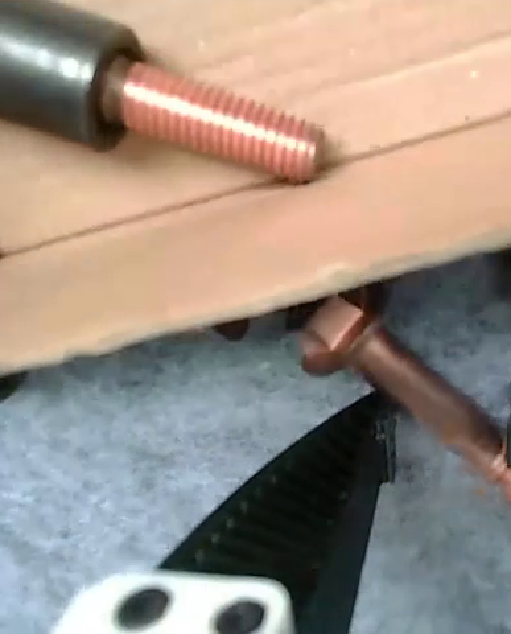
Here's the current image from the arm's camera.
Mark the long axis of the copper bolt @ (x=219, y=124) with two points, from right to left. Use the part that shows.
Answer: (x=321, y=159) and (x=103, y=84)
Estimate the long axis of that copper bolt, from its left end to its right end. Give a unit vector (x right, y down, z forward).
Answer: (0.94, 0.31, -0.15)
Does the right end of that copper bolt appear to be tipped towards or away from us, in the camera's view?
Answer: Towards us.
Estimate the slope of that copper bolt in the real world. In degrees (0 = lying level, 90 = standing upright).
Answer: 0°.
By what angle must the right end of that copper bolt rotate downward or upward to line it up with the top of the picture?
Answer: Turn it upward by 19°.
